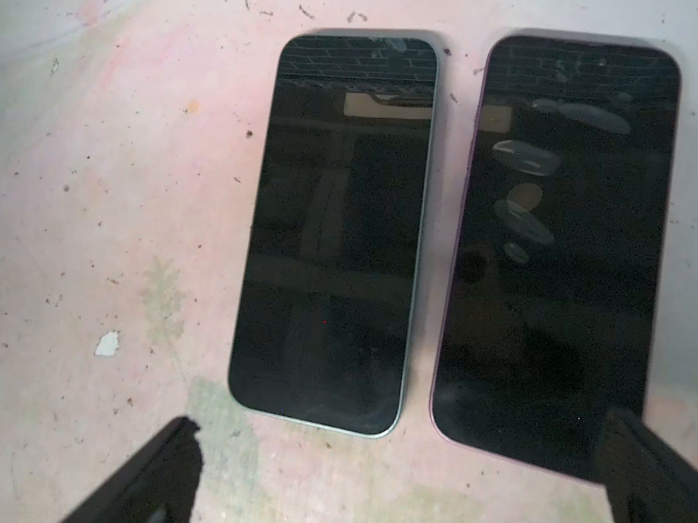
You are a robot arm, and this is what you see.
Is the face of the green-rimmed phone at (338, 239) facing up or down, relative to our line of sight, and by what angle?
Up by 4 deg.
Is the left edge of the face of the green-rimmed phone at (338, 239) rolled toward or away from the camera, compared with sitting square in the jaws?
Away from the camera.
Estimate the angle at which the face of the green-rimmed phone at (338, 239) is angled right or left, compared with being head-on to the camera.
Left by 17 deg.
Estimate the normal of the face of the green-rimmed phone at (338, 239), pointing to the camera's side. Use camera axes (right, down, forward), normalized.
(-0.27, -0.02, -0.96)
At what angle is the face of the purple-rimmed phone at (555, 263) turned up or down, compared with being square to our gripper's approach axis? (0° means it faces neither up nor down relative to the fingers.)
Up by 36 deg.
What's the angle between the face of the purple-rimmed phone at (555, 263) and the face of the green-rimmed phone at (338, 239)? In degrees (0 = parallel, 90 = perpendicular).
1 deg.
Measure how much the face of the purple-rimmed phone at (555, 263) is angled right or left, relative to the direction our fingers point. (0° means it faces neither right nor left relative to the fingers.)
Left by 14 deg.
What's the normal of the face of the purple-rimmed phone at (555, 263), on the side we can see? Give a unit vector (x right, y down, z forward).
(-0.28, -0.01, -0.96)
